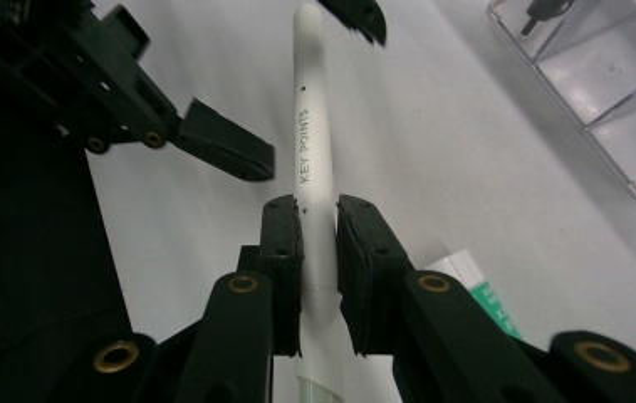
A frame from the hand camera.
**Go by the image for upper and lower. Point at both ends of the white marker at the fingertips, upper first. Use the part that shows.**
[306, 4] and [325, 402]

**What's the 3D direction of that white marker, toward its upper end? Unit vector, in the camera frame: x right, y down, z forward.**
x=-0.05, y=-0.92, z=0.39

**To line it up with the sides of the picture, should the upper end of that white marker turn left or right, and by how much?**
Turn it right by 3°.

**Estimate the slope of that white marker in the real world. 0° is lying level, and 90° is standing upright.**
8°.

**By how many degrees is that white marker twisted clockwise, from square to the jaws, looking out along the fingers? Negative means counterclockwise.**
-1

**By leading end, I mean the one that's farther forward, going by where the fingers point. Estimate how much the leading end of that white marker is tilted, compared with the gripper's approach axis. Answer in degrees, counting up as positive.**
49

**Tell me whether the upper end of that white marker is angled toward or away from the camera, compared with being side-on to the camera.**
Away.

